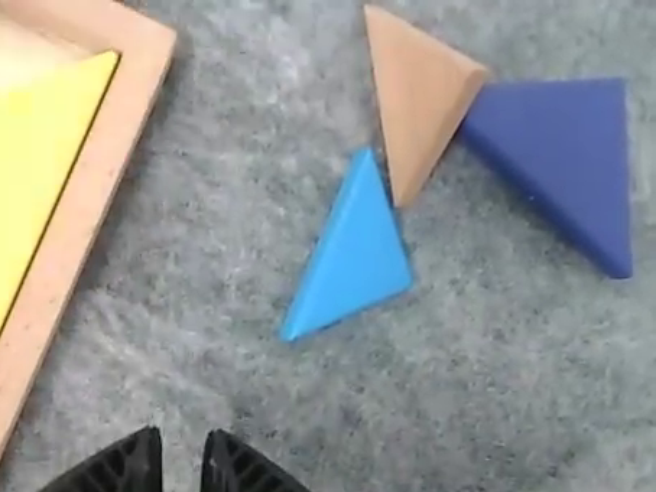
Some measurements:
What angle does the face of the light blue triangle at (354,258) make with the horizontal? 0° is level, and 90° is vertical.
4°

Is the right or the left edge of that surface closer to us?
left

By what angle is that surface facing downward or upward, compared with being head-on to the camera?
up by 2°

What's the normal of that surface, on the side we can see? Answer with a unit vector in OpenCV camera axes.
x=0.33, y=-0.06, z=-0.94

